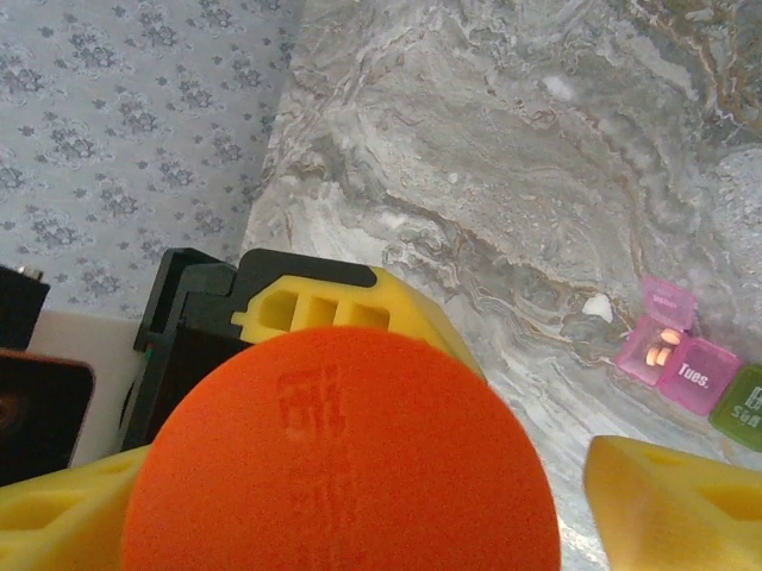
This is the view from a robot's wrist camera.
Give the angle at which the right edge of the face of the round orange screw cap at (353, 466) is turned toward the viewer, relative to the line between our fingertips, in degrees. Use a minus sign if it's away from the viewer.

-3

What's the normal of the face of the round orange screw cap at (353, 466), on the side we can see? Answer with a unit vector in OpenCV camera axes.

[0.03, -0.36, -0.93]

